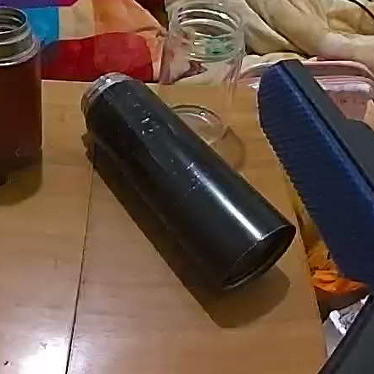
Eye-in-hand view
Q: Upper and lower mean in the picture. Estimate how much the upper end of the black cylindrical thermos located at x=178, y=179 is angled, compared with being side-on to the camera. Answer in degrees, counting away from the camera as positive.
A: 34
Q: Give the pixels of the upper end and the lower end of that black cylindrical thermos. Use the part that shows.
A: x=90, y=85 and x=268, y=269
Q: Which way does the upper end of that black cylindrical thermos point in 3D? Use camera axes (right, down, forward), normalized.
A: x=-0.59, y=-0.63, z=0.50
